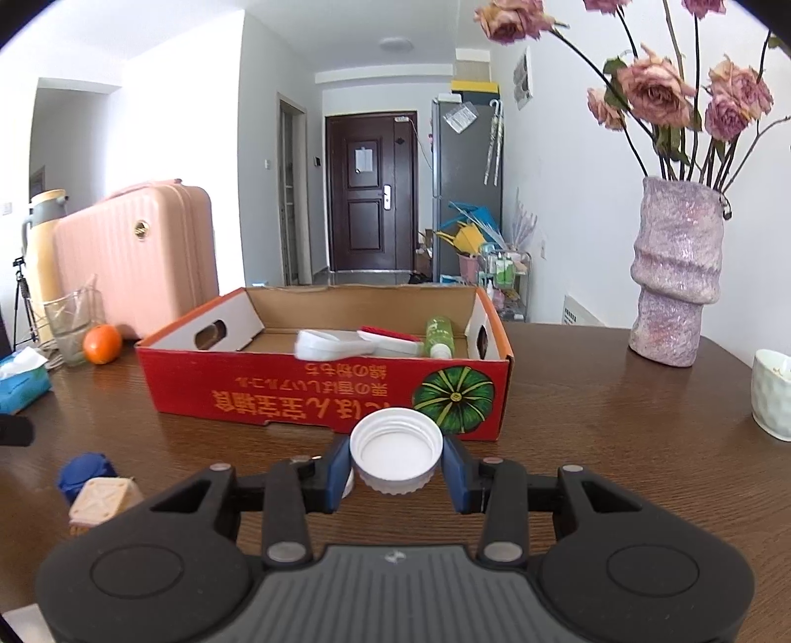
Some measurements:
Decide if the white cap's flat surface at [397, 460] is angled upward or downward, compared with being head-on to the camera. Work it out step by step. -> Normal (right, down, forward): (0.03, -0.89, -0.46)
Result: Up
